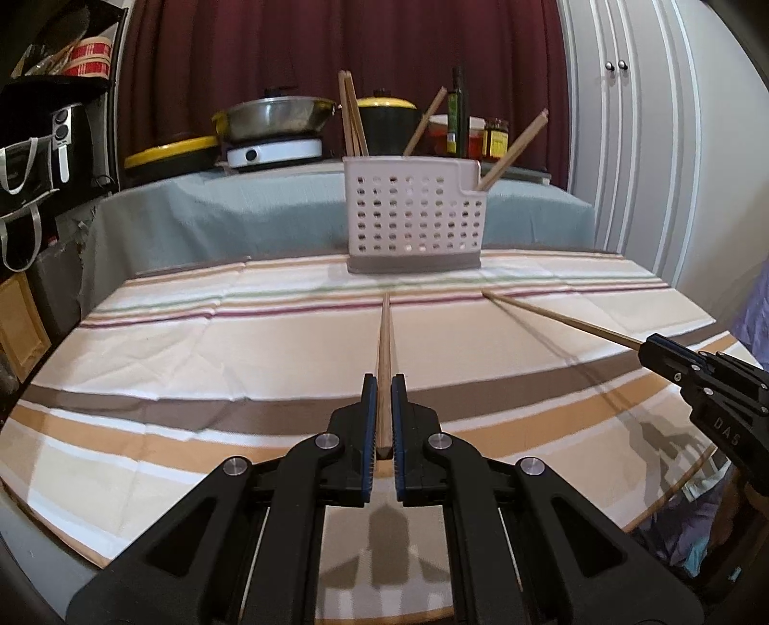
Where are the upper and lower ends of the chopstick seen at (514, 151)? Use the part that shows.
(549, 111) and (478, 192)
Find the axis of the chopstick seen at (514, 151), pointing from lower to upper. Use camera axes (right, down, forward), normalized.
[0.49, -0.55, -0.68]
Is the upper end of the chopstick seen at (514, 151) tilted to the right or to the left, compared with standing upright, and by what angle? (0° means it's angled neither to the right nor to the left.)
to the right by 35 degrees
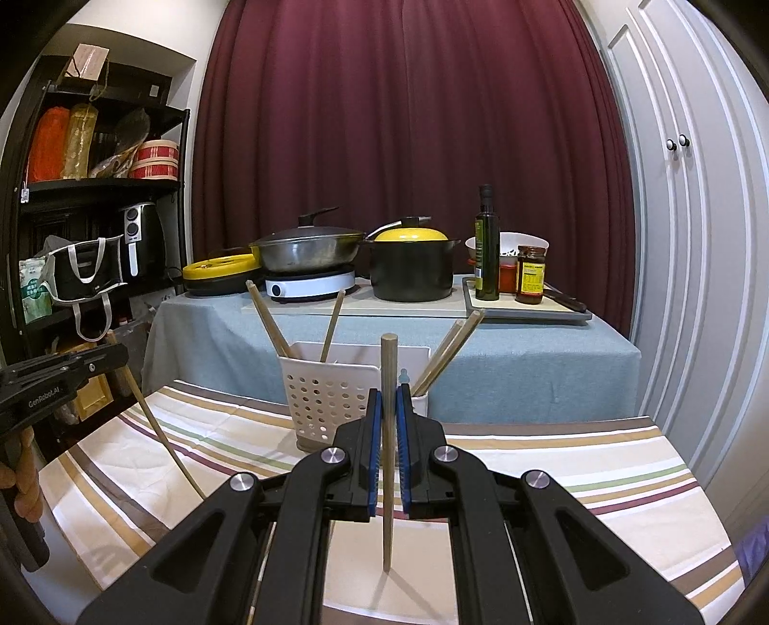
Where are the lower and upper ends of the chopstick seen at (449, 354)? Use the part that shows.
(415, 398) and (481, 310)
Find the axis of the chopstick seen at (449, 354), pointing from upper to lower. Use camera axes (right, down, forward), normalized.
[-0.30, 0.70, 0.65]
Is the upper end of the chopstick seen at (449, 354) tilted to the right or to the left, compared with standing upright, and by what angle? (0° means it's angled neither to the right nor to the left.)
to the right by 27 degrees
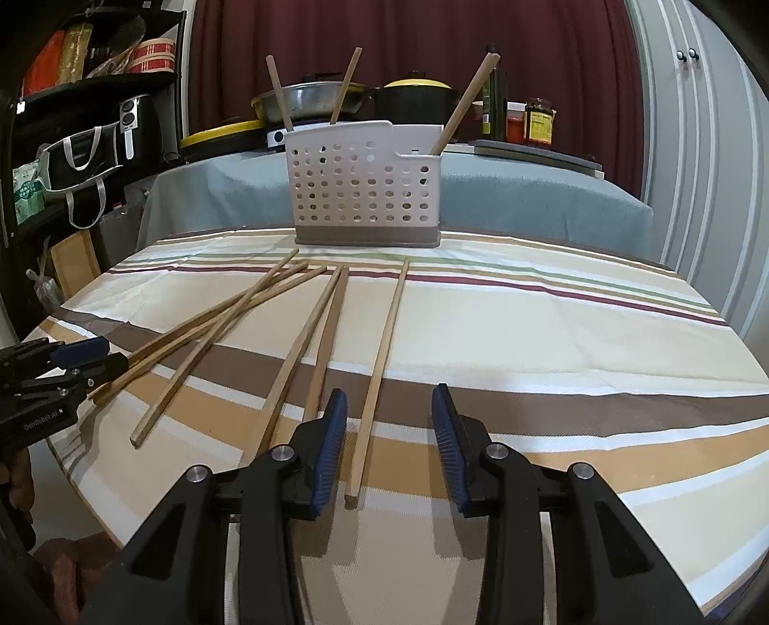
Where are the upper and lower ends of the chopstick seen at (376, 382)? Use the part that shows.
(406, 258) and (346, 506)
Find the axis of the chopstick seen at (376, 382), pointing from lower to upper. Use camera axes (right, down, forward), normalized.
[0.15, -0.51, 0.85]
